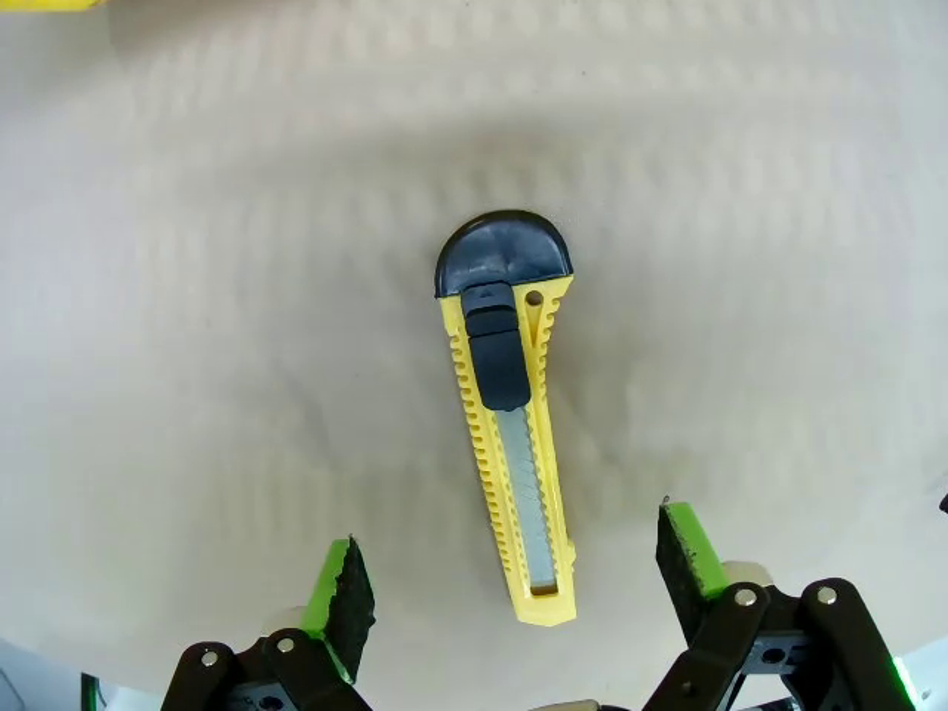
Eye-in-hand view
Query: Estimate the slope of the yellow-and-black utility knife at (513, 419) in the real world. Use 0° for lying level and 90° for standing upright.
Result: 3°
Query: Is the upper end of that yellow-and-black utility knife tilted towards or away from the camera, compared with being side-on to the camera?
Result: Towards the camera
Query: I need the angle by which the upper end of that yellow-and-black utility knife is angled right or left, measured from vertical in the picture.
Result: Left by 7°
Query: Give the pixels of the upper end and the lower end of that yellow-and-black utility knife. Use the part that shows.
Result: (488, 212) and (535, 627)
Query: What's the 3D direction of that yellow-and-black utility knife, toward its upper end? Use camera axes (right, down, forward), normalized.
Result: [-0.13, -0.92, -0.37]
